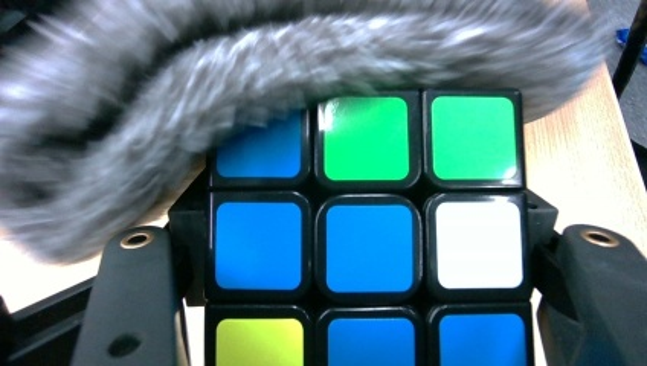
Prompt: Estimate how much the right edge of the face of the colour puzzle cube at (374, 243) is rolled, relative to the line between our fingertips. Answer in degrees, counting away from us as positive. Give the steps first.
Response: Normal (right, down, forward): [-0.02, -0.06, -1.00]
Line between the fingertips: [1.00, 0.01, 0.00]
Result: -1

